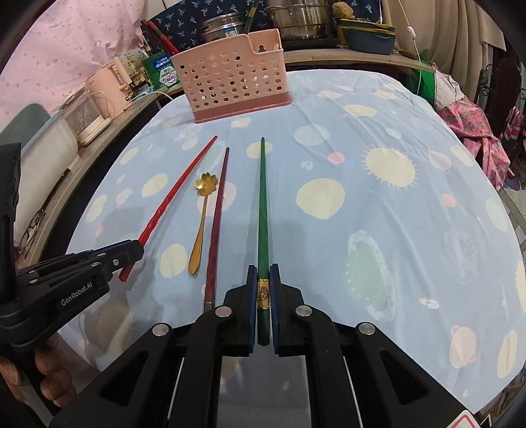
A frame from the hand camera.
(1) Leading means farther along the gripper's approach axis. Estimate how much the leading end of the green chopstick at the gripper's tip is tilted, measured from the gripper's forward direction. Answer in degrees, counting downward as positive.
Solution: -28
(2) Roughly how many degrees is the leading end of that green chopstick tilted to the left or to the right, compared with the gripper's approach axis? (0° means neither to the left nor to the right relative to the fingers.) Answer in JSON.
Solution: {"direction": "none", "degrees": 0}
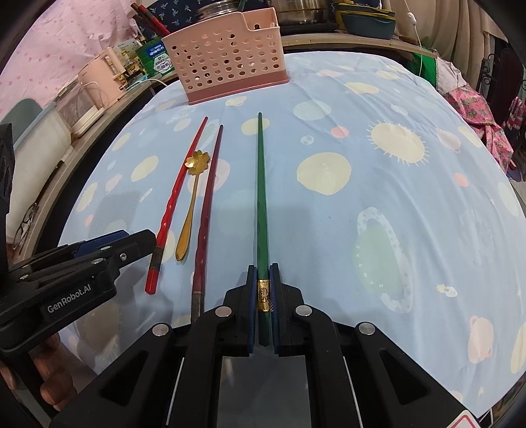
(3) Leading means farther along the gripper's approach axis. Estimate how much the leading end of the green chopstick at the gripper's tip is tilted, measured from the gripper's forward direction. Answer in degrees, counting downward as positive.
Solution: -41
